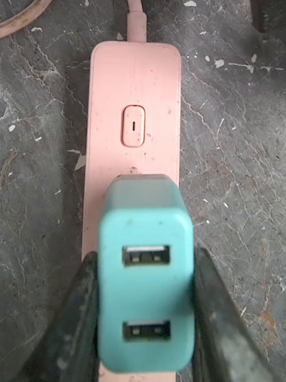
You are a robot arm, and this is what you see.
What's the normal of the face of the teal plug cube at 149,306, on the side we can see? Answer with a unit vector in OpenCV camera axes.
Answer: x=0.07, y=0.20, z=-0.98
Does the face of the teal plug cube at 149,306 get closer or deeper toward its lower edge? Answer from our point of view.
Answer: deeper
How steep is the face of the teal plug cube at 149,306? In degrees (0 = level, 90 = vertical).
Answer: 3°
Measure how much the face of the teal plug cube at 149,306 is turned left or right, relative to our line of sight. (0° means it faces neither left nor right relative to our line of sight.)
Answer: right by 6°
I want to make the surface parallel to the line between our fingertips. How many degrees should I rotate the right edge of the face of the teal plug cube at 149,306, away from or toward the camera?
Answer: turn it toward the camera by 5°
